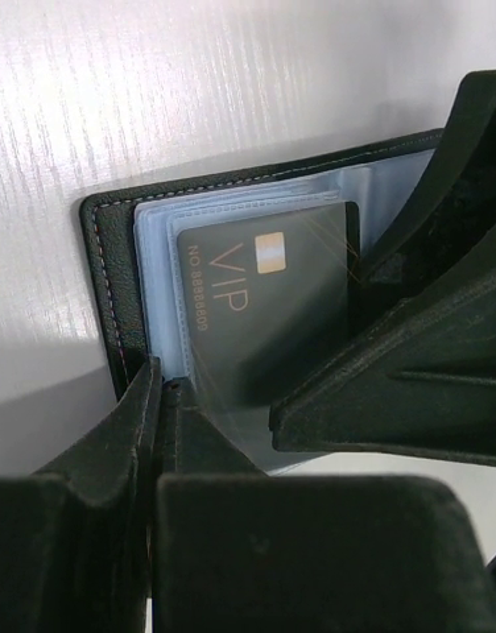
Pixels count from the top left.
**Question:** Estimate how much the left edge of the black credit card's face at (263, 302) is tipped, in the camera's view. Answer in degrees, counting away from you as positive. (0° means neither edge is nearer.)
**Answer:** -31

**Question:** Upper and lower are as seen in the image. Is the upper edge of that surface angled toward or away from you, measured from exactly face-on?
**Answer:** toward me

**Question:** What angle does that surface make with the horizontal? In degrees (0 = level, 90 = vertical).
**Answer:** 13°

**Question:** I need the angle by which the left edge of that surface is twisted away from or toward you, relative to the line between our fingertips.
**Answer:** toward me by 23°

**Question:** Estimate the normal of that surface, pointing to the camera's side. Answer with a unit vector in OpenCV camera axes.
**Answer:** x=0.47, y=0.26, z=-0.84

